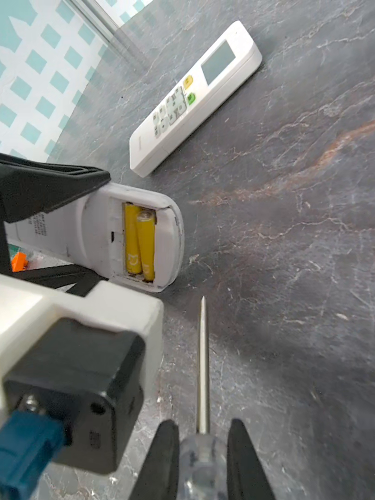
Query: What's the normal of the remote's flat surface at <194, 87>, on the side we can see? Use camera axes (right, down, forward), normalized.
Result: [-0.67, -0.42, -0.61]
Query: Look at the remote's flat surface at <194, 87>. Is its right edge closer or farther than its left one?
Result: Closer.
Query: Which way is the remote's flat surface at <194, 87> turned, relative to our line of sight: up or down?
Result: Up.
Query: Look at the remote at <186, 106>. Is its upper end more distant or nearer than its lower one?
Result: Nearer.
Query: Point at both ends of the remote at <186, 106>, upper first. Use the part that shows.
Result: <252, 38> and <129, 166>
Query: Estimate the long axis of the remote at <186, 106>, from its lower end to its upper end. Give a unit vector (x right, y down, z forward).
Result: [0.73, -0.53, -0.44]
